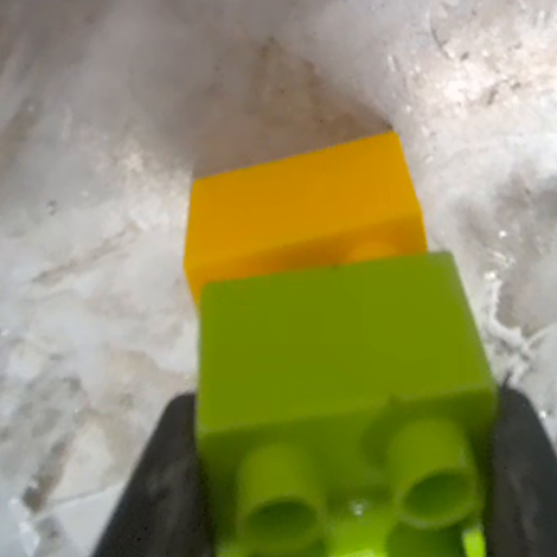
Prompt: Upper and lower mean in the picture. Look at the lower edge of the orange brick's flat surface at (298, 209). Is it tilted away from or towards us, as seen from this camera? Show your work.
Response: Normal (right, down, forward): x=-0.23, y=-0.69, z=-0.69
Result: Towards us.

